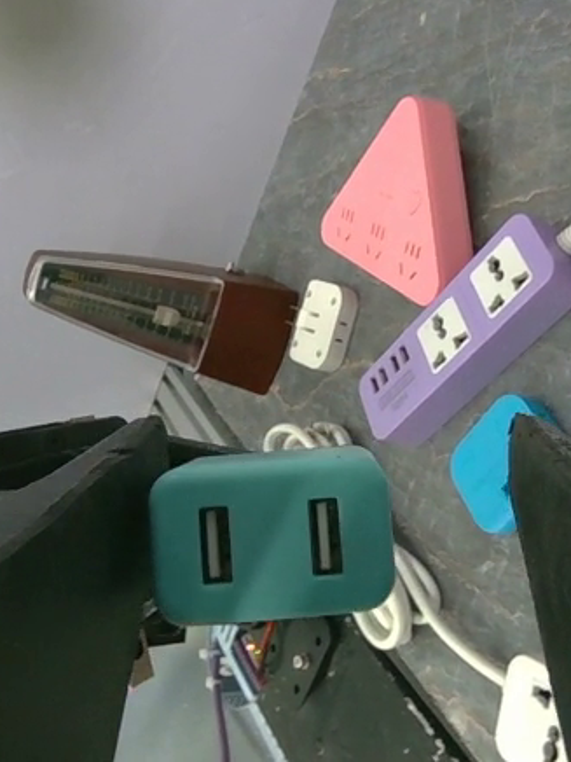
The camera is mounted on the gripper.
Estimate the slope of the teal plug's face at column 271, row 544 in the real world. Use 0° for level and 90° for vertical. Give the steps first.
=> Normal (right, down, forward): [-0.05, 0.03, -1.00]
Up: [-0.84, -0.17, -0.52]
Result: 57°.
